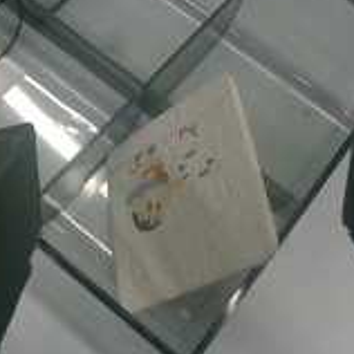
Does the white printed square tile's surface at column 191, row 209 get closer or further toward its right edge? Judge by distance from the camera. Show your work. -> Normal (right, down, forward): (-0.67, -0.23, -0.70)
Result: closer
